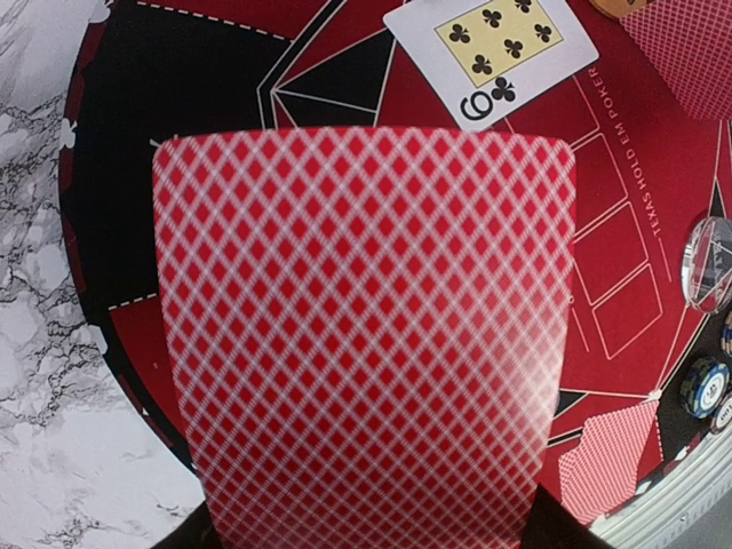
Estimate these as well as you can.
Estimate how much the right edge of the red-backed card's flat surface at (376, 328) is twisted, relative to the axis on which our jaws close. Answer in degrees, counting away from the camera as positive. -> 5
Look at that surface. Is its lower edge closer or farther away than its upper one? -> farther away
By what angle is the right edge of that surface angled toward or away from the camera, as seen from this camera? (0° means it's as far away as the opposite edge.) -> away from the camera by 5 deg
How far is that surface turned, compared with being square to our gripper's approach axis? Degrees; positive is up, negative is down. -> 14
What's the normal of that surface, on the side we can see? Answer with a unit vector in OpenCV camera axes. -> (0.06, 0.17, -0.98)
